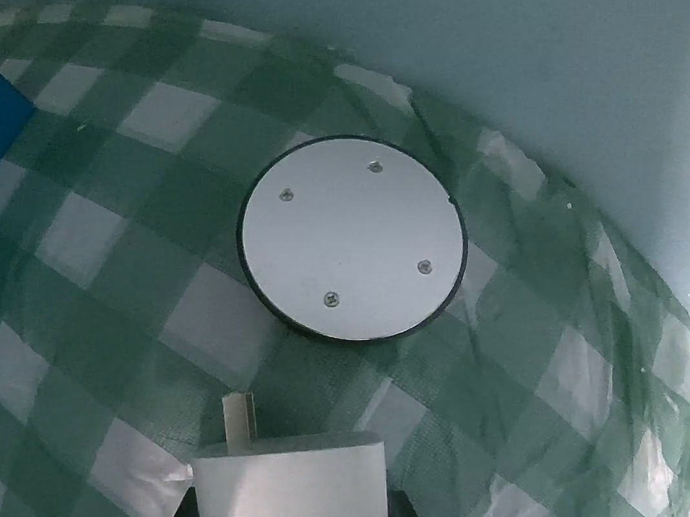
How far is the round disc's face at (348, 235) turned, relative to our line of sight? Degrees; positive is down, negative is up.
-17
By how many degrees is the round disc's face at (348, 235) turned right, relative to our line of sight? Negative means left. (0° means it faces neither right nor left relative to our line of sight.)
3
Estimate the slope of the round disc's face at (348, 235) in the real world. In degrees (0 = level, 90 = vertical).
5°
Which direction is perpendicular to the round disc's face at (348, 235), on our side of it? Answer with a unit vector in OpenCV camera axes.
(0.04, -0.23, -0.97)
